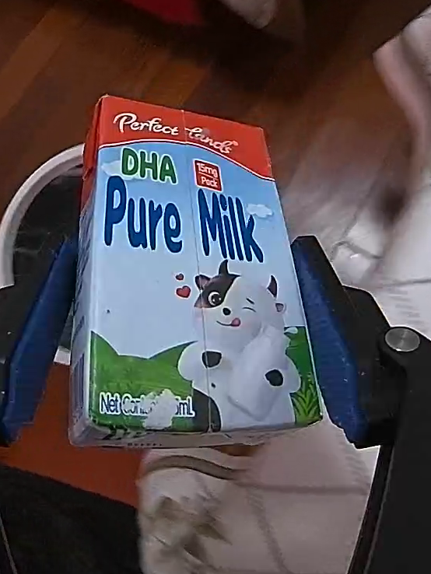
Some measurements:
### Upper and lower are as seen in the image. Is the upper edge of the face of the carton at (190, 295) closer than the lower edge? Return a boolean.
False

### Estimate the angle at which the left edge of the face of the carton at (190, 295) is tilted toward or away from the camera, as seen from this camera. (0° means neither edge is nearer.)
21° toward the camera

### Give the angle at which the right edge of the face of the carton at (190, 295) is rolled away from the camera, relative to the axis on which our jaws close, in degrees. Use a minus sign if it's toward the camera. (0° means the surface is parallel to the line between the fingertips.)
18

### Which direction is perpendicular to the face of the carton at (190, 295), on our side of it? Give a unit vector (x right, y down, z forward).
(0.36, -0.41, -0.83)

